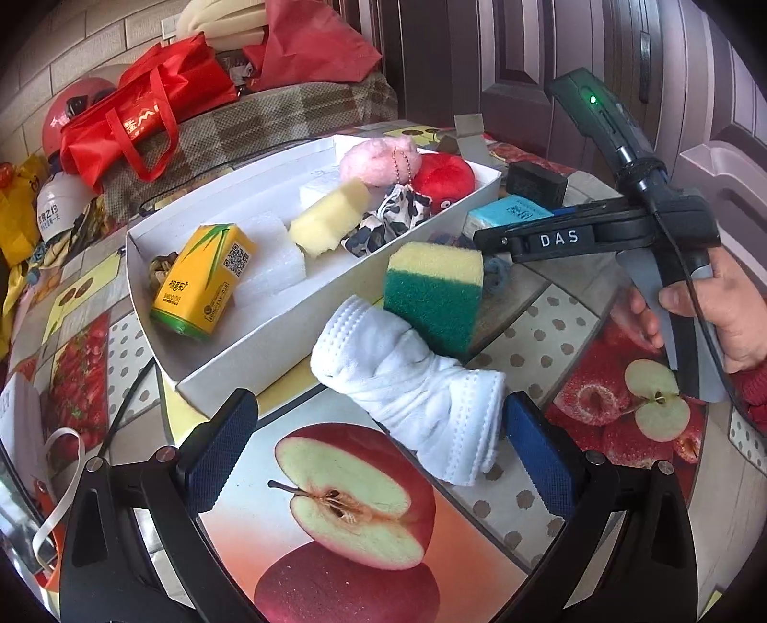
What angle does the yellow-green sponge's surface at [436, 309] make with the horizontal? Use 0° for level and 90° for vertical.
71 deg
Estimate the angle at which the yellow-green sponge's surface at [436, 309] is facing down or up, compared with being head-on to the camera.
28 deg down
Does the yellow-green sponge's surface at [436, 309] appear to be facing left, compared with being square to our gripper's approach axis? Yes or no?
yes
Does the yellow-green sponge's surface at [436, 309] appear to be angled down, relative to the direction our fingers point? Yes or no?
yes
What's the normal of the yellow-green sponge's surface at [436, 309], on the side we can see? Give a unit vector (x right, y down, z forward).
x=-0.16, y=0.47, z=-0.87
